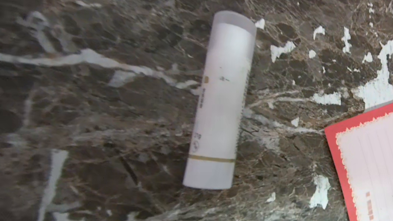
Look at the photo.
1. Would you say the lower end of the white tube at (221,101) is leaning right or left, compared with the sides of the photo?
Left
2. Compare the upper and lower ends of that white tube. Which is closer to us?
Lower
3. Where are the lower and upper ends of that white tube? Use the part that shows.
(206,189) and (236,13)
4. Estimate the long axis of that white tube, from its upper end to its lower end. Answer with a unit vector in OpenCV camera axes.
[-0.18, 0.98, -0.10]
